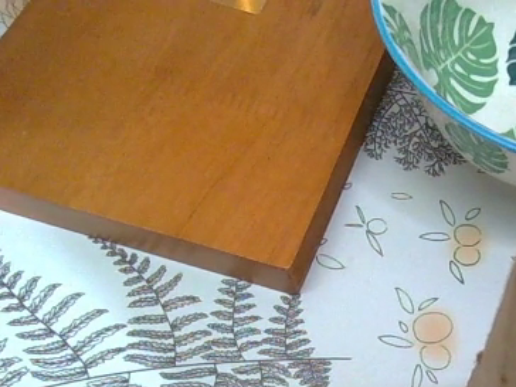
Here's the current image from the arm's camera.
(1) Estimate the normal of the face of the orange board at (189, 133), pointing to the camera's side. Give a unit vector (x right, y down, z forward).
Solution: [-0.20, -0.56, -0.80]
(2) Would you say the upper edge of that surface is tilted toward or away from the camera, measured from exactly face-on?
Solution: away
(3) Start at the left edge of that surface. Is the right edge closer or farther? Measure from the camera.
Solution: closer
